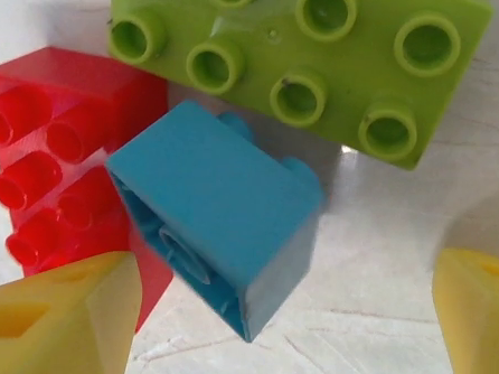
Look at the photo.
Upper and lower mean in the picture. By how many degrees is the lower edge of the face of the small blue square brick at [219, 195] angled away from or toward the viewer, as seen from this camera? 27° toward the viewer
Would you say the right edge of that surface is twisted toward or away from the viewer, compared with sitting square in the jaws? away from the viewer
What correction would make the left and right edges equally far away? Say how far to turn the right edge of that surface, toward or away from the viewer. turn it 2° toward the viewer
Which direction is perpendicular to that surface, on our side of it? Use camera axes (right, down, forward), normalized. x=0.09, y=-0.46, z=-0.88
